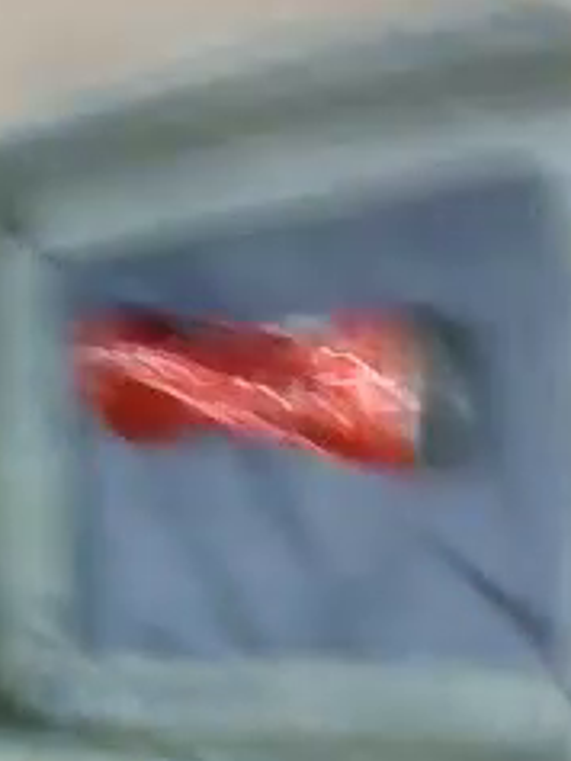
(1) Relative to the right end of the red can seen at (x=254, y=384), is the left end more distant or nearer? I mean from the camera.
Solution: More distant.
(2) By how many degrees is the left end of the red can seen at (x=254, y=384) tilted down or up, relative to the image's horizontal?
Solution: 6 degrees up.
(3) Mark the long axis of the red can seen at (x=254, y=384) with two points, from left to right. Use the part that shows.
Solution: (x=72, y=368) and (x=435, y=404)
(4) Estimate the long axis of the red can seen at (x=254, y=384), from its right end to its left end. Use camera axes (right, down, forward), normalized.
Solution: (-0.84, -0.07, 0.54)
